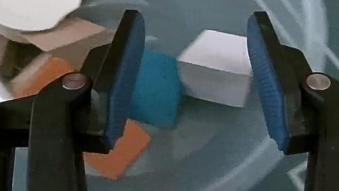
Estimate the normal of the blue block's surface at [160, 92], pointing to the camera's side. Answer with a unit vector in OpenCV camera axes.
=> (-0.10, 0.22, -0.97)
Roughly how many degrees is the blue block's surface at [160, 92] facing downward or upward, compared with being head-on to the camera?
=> 12 degrees down
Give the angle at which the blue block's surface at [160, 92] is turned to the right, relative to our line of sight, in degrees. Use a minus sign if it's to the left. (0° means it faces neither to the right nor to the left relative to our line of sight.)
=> -7
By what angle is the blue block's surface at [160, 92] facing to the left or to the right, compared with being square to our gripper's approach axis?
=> 3 degrees left
